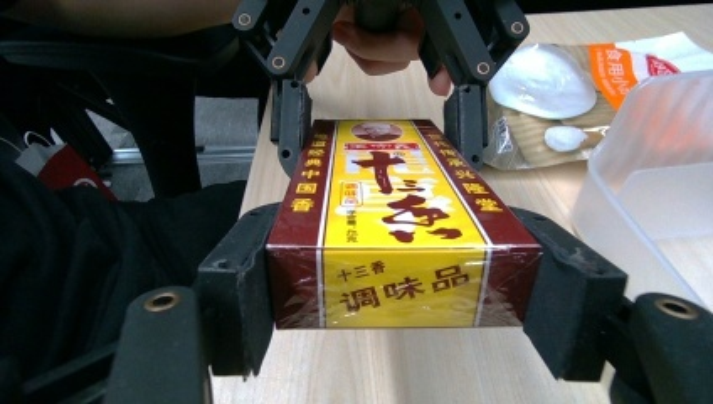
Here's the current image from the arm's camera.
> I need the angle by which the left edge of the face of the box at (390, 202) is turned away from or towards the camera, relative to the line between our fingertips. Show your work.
Normal (right, down, forward): x=0.01, y=-0.88, z=-0.48
Line between the fingertips: x=1.00, y=0.01, z=0.01
Result: 0 degrees
